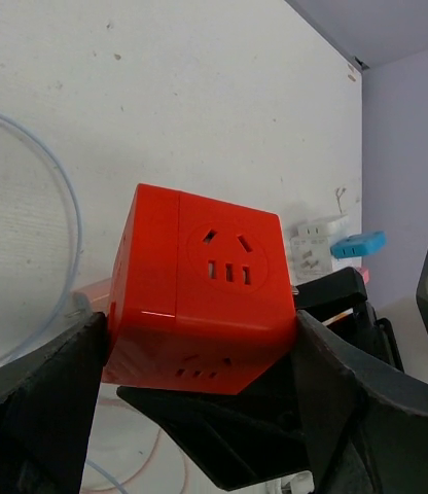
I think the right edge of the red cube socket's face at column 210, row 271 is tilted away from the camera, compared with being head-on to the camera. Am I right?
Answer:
Yes
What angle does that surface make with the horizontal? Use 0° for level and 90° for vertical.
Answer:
38°
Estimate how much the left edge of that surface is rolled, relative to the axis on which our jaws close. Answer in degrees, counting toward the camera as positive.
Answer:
20
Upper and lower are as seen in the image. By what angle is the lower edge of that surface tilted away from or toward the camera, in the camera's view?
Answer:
Toward the camera by 34°
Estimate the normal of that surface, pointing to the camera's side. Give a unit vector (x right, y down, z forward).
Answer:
[0.35, -0.57, -0.75]
